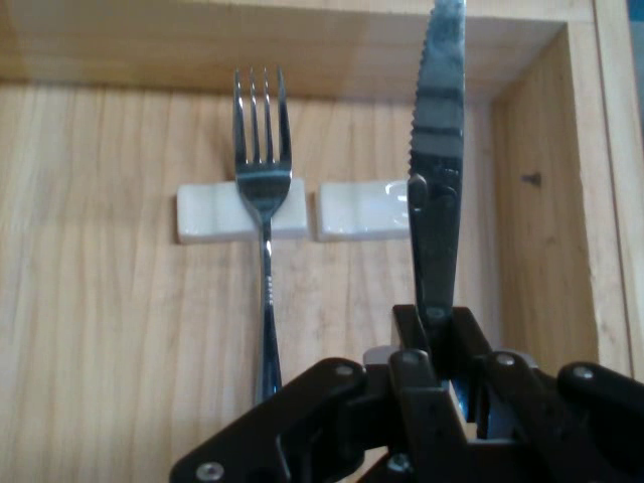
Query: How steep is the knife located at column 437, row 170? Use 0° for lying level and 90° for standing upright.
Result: 25 degrees
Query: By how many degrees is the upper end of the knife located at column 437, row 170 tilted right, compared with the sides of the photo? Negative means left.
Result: 2
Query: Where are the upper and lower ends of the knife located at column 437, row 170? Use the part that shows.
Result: column 443, row 0 and column 432, row 328
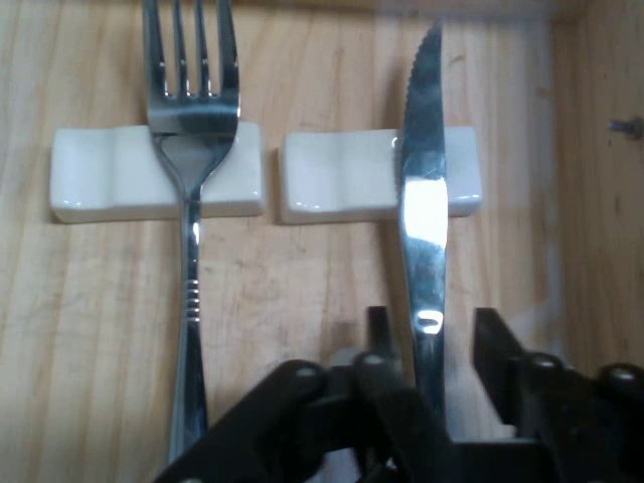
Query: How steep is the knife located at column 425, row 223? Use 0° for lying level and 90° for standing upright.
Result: 4 degrees
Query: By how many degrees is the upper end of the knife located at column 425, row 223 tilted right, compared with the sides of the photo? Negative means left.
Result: -1
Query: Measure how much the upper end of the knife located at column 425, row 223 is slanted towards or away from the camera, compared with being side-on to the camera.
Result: 13 degrees away from the camera
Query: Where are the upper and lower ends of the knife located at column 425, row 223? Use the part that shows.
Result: column 422, row 23 and column 429, row 419
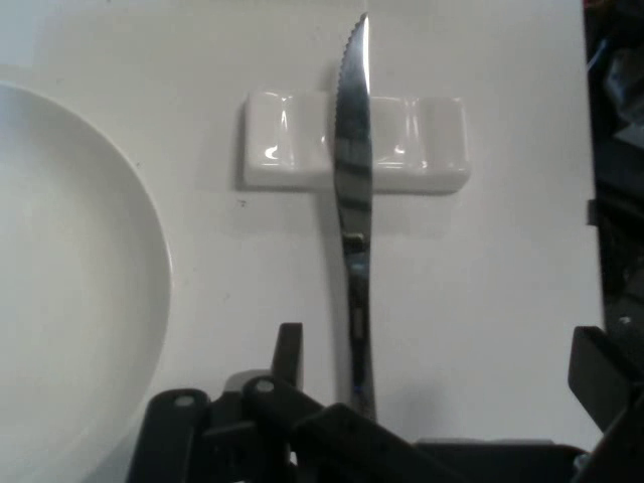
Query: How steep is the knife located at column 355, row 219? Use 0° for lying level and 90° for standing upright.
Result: 8 degrees
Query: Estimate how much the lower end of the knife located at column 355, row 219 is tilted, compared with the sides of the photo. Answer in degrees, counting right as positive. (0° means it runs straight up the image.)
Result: 2
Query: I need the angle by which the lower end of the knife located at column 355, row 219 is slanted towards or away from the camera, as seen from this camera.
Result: 5 degrees towards the camera
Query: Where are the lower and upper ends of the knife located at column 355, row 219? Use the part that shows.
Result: column 361, row 420 and column 350, row 14
